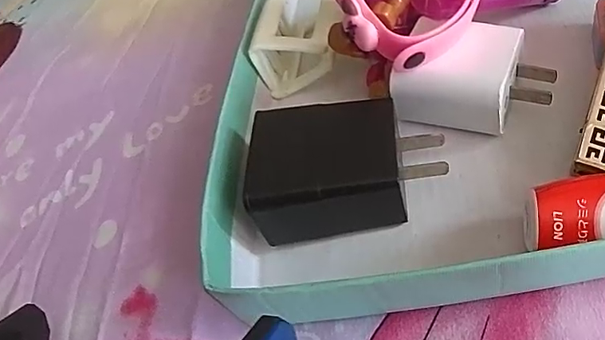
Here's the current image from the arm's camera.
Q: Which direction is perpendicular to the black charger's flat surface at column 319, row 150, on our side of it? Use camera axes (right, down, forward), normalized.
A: x=-0.25, y=-0.57, z=-0.78
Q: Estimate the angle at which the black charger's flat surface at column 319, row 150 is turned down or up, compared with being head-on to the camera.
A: 38 degrees up.
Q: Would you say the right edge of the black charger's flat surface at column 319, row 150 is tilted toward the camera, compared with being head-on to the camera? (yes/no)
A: Yes.
